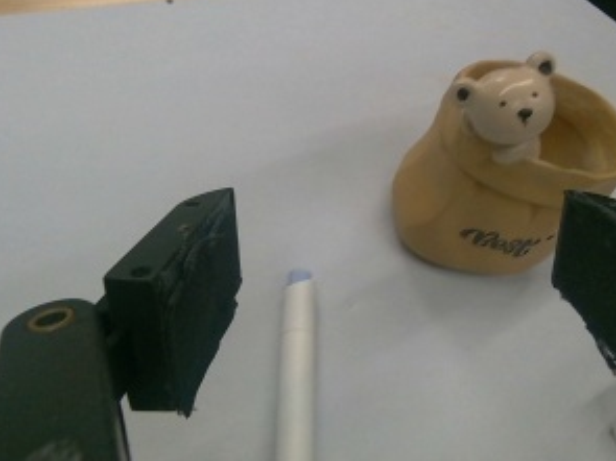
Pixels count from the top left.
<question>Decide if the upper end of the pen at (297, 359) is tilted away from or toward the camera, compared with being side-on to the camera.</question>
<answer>Away from the camera.</answer>
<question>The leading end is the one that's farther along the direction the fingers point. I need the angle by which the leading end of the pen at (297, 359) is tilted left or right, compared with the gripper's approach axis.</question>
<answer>2° left.</answer>
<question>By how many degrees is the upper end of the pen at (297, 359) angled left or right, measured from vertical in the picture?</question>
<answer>2° right.</answer>
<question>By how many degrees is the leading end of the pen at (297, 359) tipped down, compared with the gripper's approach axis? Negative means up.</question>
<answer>-37</answer>
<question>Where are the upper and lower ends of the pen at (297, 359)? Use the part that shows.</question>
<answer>(300, 270) and (293, 460)</answer>
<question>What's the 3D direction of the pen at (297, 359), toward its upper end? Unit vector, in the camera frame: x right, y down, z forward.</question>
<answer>[0.03, -0.84, 0.55]</answer>
